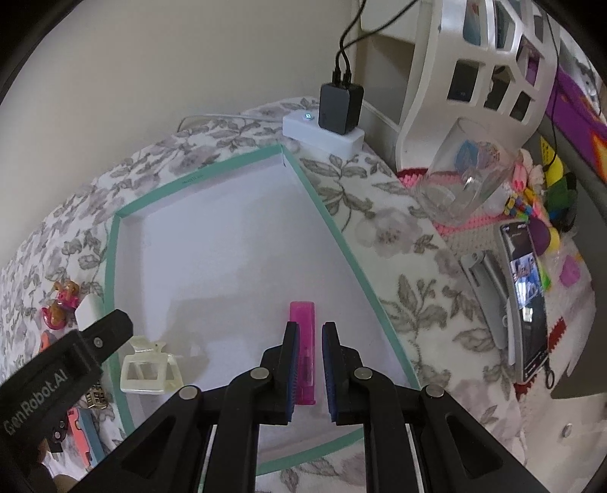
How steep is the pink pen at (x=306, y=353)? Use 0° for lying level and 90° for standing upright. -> 0°
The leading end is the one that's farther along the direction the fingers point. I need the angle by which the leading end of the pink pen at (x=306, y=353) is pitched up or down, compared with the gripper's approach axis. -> up by 48°
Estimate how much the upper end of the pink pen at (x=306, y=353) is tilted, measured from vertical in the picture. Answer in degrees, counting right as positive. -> 0
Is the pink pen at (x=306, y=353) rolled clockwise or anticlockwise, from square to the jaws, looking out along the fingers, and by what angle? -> 0°
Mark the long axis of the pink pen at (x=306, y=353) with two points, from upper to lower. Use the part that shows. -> (x=305, y=301) and (x=306, y=404)
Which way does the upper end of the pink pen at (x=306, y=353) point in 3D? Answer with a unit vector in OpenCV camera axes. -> [0.00, -0.84, 0.54]
